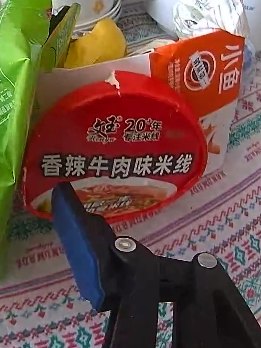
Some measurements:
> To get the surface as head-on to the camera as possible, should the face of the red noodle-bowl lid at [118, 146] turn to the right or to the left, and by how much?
turn it left by 15°
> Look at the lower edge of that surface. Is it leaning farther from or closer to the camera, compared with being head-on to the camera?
farther
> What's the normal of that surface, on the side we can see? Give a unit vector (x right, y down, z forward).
[0.22, 0.69, -0.69]
